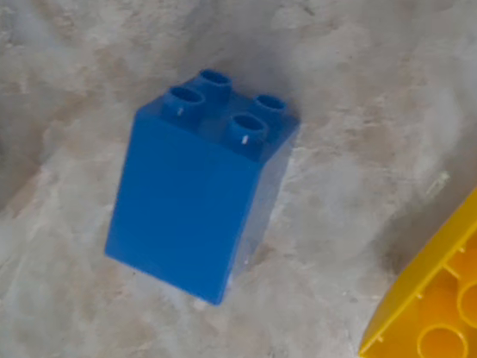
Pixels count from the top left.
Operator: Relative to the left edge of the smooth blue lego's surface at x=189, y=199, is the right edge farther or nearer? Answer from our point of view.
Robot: Nearer.
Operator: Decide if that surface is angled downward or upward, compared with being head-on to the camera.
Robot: Downward.
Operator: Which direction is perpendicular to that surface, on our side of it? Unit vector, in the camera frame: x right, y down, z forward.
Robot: [-0.38, 0.37, -0.85]
